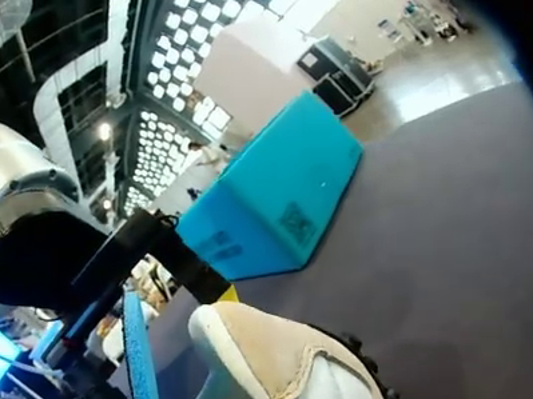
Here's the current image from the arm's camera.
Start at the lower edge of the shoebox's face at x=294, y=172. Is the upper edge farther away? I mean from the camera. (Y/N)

Y

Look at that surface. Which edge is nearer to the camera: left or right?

Left

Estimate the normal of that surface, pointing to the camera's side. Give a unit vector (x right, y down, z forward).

(0.55, -0.33, -0.77)

